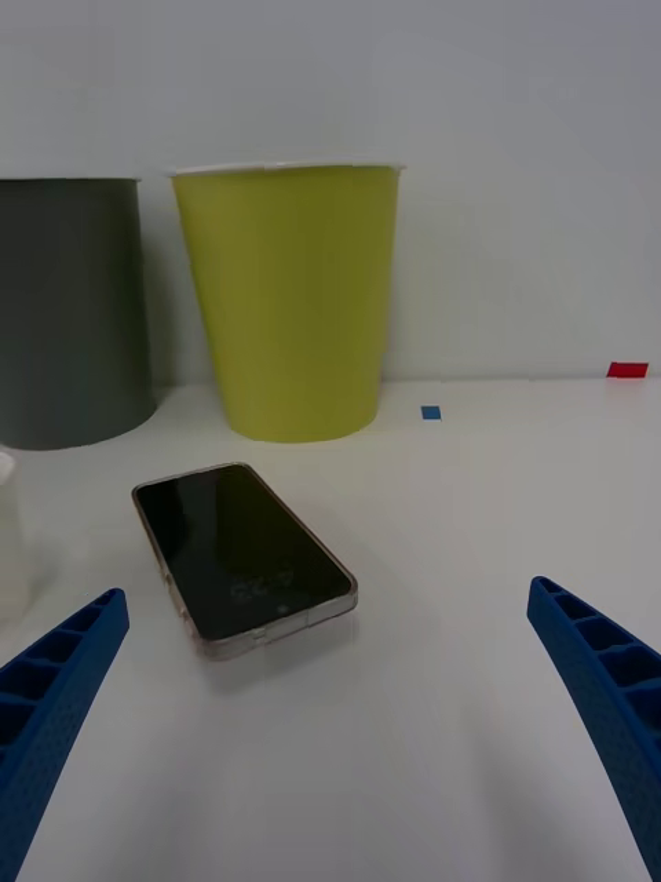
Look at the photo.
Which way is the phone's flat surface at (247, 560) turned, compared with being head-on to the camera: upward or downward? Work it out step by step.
Normal (right, down, forward): (-0.03, -0.91, -0.40)
Result: up
